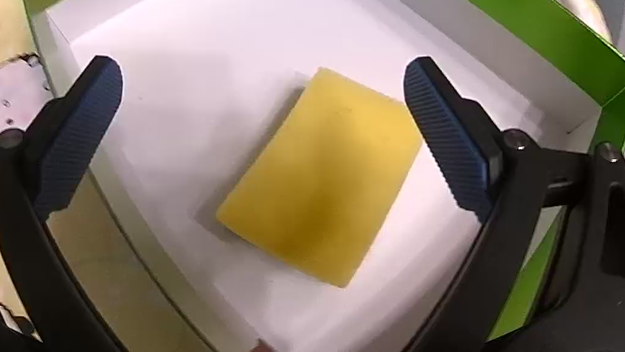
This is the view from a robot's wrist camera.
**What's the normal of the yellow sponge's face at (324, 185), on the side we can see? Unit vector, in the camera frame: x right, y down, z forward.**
x=0.02, y=-0.19, z=-0.98

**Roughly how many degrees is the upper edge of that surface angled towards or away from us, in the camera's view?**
away by 9 degrees

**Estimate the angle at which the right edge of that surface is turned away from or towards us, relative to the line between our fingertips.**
towards by 5 degrees

